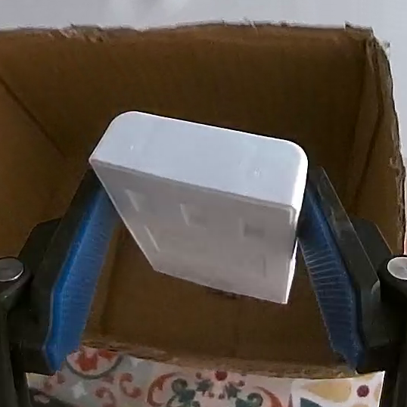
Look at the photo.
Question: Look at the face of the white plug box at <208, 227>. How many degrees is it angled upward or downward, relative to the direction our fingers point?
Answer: Downward by 29 degrees.

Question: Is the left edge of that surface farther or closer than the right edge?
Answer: Farther.

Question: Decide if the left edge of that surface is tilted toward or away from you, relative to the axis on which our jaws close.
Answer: Away from me.

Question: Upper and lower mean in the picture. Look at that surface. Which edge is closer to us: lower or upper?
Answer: The upper edge.

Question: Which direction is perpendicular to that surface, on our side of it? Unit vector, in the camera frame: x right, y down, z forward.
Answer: x=-0.27, y=0.84, z=-0.47

